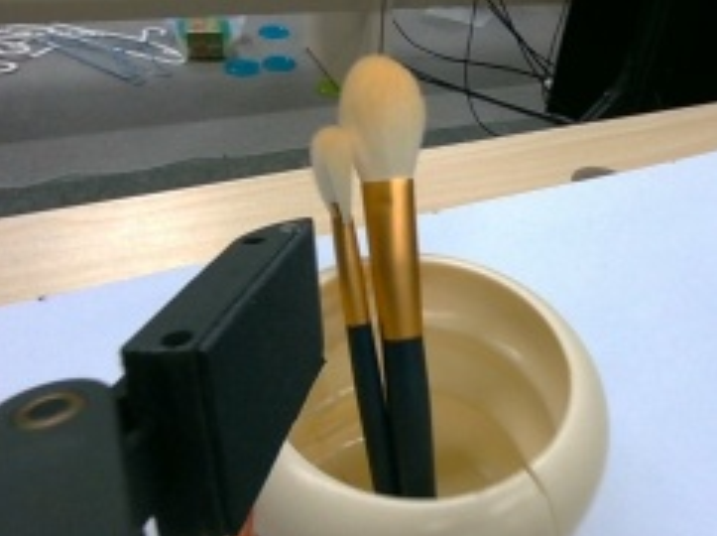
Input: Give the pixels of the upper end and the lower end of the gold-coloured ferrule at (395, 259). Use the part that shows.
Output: (388, 181) and (401, 339)
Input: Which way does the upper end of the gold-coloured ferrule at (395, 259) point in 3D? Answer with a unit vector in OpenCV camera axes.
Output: x=-0.09, y=-1.00, z=-0.02
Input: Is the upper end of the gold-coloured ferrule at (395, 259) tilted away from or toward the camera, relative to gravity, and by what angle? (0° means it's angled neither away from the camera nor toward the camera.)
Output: Away by 39°
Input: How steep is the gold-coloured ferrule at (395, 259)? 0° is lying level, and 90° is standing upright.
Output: 50°
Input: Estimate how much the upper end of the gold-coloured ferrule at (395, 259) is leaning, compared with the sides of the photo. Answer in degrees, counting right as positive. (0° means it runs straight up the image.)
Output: -5
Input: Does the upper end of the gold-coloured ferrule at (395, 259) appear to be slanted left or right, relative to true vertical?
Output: Left
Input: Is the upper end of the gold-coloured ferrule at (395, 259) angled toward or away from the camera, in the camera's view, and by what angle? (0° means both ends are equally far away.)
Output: Toward by 1°
